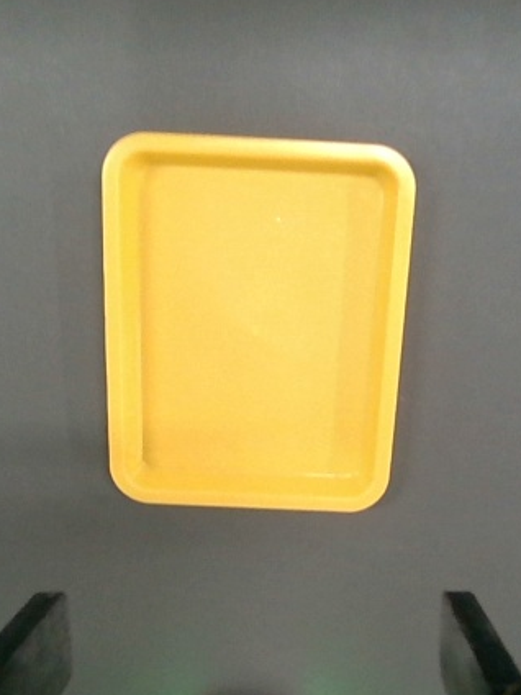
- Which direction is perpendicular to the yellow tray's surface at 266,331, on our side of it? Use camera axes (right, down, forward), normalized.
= (-0.04, 0.19, -0.98)
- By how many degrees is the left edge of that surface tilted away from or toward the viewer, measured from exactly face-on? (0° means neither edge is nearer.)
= Away by 2 degrees
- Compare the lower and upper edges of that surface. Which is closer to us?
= Upper
